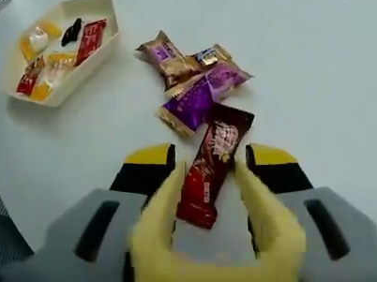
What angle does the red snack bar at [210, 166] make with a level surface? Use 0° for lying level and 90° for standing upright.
1 degree
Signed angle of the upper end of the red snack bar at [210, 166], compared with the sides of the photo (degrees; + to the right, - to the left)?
22
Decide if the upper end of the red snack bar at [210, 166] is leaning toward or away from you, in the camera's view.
away from me
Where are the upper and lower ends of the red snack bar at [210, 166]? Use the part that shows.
[232, 107] and [186, 222]
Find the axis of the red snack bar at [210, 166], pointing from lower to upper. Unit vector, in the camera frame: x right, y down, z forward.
[0.40, -0.88, 0.25]
